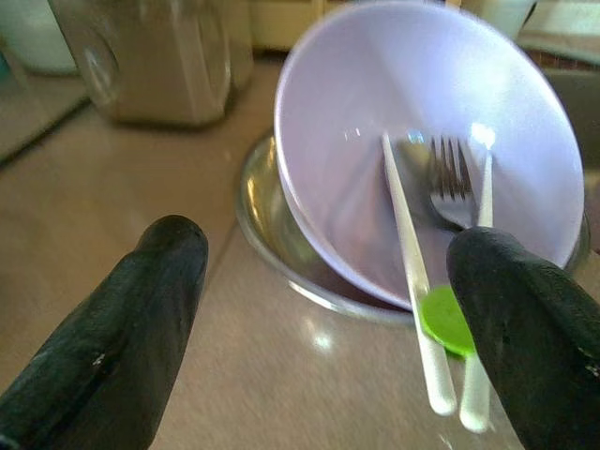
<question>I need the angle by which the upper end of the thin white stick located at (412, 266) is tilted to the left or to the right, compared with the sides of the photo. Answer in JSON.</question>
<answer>{"direction": "left", "degrees": 12}</answer>
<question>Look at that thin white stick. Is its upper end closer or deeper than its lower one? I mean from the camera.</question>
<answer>Deeper.</answer>
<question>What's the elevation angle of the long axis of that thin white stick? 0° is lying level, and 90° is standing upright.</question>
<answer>3°.</answer>
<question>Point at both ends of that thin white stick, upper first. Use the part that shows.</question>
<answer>(384, 133) and (443, 415)</answer>
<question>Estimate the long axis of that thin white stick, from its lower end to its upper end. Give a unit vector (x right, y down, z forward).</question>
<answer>[0.05, -0.69, 0.73]</answer>
